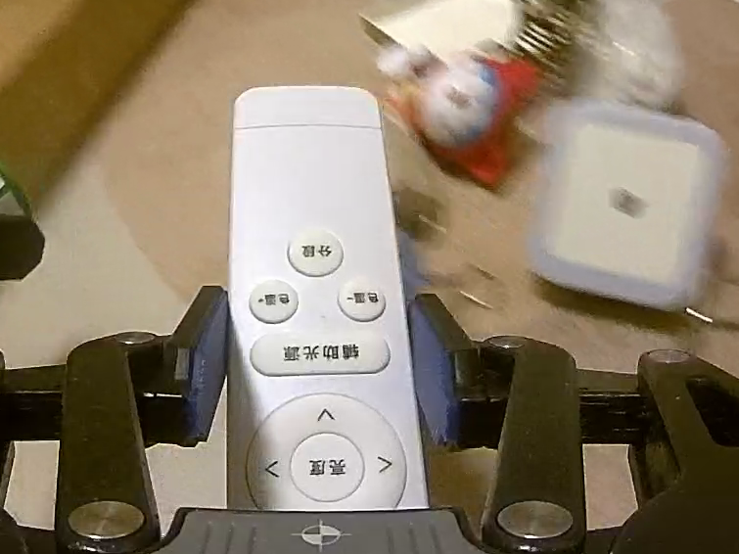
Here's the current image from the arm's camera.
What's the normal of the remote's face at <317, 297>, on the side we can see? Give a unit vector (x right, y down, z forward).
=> (0.05, -0.50, -0.87)
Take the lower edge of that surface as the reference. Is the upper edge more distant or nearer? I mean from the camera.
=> More distant.
